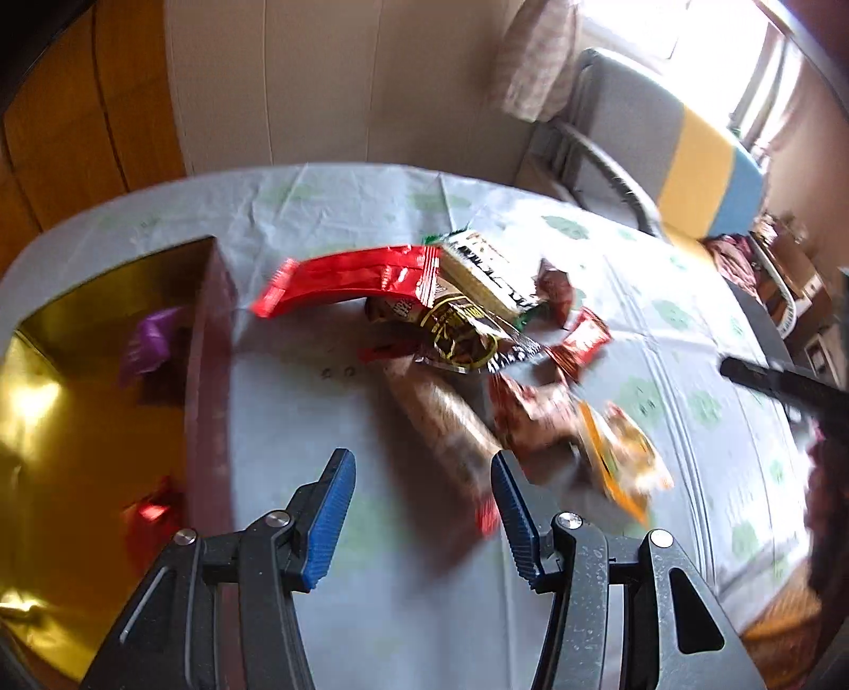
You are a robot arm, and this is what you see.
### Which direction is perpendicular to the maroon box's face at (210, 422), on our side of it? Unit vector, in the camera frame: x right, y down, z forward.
(0.95, -0.12, 0.30)

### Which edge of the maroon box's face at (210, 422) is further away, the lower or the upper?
The upper edge

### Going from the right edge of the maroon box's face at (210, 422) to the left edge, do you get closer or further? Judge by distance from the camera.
Closer

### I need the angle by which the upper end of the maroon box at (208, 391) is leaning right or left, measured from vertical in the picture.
2° right

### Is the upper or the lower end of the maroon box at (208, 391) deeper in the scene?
The upper end

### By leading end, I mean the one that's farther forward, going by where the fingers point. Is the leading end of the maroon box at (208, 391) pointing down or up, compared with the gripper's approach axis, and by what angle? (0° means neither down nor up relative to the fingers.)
49° up

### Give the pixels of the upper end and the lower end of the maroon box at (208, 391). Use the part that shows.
(225, 249) and (218, 534)

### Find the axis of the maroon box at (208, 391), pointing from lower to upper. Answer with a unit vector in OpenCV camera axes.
(-0.26, -0.83, 0.49)

